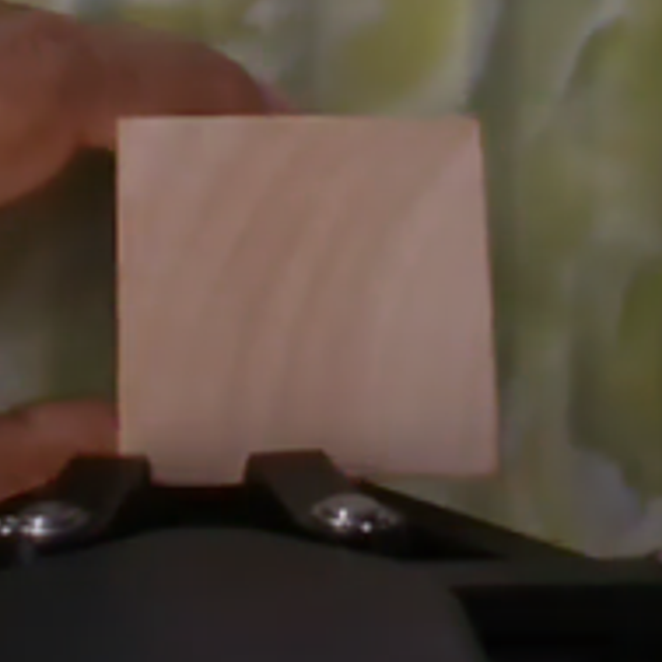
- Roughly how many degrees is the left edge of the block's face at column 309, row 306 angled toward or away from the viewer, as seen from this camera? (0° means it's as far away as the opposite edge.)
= 7 deg toward the viewer
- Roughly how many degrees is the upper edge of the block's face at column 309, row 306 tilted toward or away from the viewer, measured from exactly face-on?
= 1 deg away from the viewer
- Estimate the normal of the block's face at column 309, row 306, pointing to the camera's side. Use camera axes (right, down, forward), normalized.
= x=0.13, y=-0.01, z=-0.99
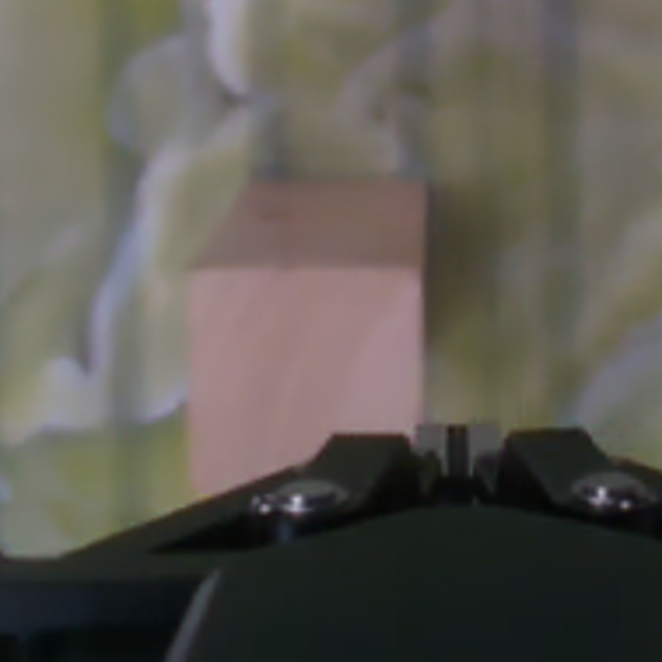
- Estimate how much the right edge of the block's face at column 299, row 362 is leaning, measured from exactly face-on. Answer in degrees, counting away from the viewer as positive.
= -6
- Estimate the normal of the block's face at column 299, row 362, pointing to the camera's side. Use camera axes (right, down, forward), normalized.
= x=-0.08, y=0.27, z=-0.96
